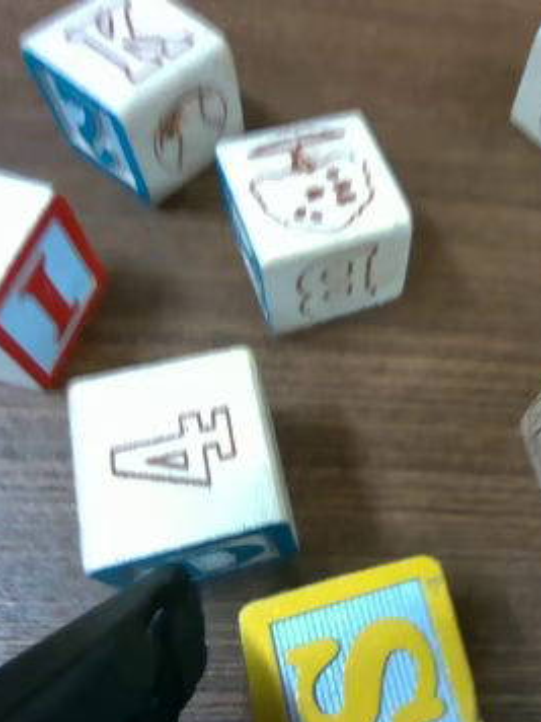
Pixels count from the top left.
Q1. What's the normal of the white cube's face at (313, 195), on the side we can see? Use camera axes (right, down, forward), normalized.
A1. x=-0.11, y=-0.42, z=-0.90

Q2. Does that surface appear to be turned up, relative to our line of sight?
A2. yep

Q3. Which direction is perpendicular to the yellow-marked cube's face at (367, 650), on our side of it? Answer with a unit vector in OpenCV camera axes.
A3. x=-0.13, y=-0.45, z=-0.88

